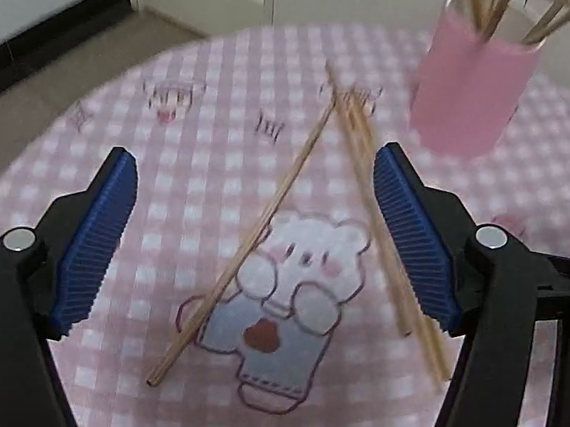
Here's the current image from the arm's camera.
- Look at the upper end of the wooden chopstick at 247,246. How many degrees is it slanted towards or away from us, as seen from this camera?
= 30 degrees away.
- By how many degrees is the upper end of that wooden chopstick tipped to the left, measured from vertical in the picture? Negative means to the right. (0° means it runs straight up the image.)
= -33
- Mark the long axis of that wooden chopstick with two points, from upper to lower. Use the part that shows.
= 337,97 and 149,385
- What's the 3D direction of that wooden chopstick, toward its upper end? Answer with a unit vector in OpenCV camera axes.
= (0.42, -0.74, 0.52)
